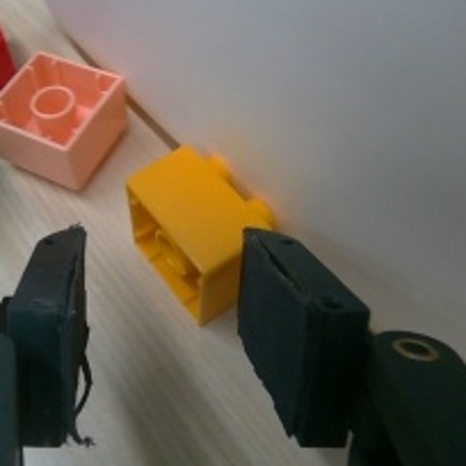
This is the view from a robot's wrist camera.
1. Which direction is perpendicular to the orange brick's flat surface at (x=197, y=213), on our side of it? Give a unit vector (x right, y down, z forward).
[0.11, -0.53, -0.84]
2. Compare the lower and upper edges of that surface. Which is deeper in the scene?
The upper edge.
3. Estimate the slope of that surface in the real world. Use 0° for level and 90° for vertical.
2 degrees.
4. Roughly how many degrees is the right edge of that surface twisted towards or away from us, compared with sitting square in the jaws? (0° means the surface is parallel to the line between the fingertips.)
Towards us by 5 degrees.
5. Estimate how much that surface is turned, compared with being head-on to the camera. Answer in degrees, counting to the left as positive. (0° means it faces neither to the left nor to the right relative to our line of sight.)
-3
